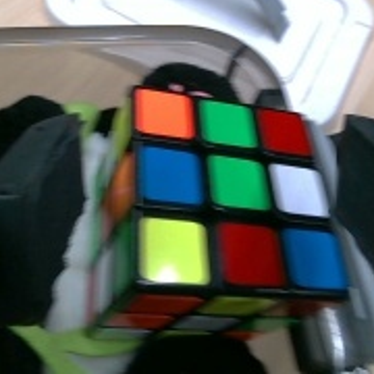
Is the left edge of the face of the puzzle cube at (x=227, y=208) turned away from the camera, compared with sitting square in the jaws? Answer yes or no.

no

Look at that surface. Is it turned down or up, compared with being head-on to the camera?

up

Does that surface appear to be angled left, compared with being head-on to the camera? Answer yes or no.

no

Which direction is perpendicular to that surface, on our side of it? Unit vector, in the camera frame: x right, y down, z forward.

[0.34, -0.48, -0.81]

